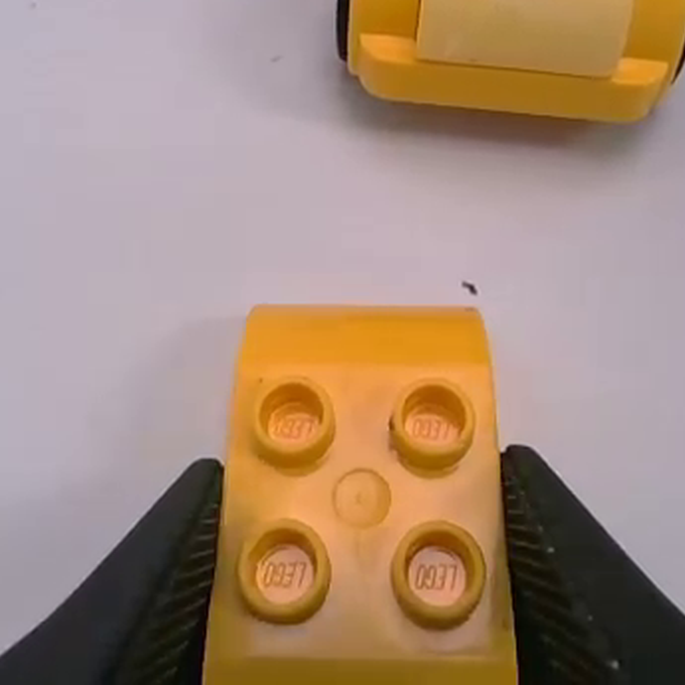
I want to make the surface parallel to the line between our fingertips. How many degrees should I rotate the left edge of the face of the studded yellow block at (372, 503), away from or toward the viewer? 0 degrees
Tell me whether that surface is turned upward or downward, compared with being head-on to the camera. Up
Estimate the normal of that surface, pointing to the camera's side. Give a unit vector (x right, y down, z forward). (-0.02, -0.41, -0.91)
